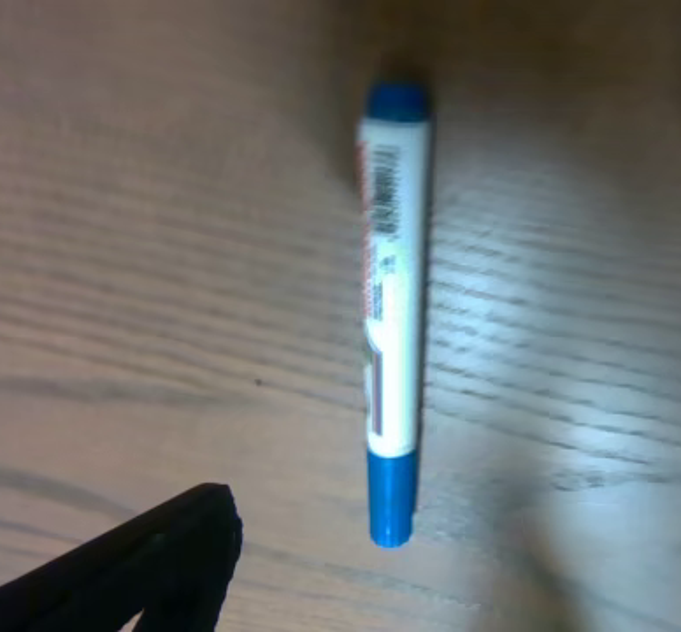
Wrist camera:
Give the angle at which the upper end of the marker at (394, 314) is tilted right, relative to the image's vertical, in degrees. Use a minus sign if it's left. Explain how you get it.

Ends: upper (395, 82); lower (394, 547)
Result: 0

